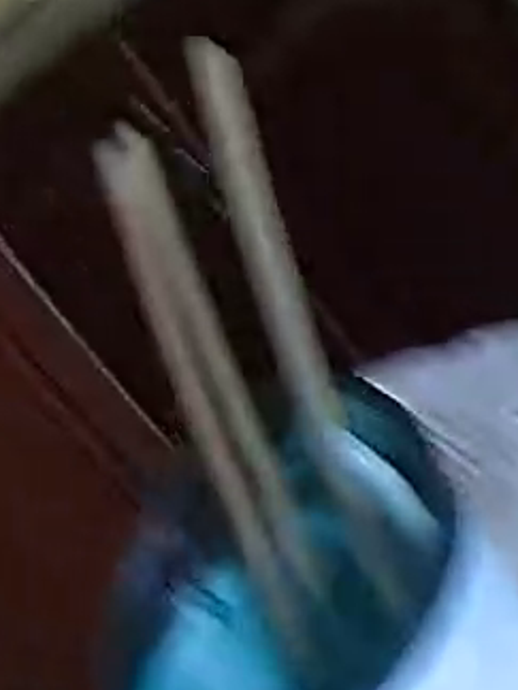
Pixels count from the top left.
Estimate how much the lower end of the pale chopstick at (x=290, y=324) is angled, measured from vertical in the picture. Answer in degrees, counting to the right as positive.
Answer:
18
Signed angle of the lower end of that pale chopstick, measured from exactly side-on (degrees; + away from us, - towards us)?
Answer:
4
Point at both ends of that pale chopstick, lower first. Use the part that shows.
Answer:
(x=396, y=608) and (x=205, y=35)
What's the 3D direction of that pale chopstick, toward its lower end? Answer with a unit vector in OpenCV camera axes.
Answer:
x=0.35, y=0.93, z=0.07
